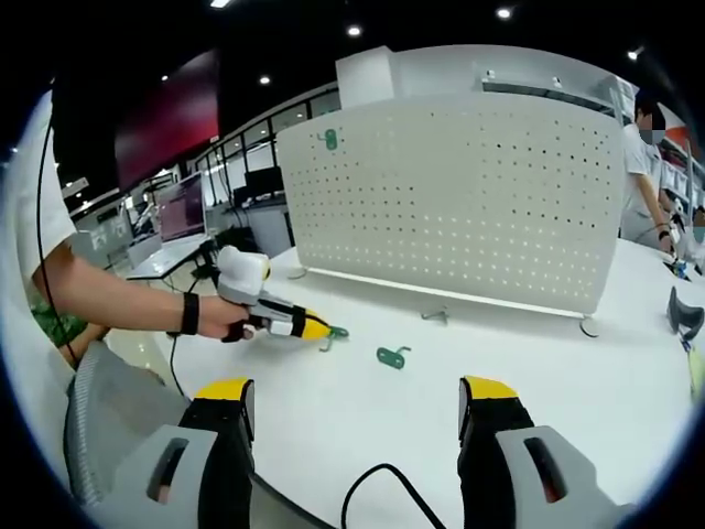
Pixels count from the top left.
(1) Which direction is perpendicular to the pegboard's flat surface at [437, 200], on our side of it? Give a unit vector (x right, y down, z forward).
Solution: (-0.53, 0.41, -0.74)
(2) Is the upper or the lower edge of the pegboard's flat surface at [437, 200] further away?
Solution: lower
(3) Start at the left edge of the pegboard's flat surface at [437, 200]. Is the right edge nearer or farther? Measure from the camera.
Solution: nearer
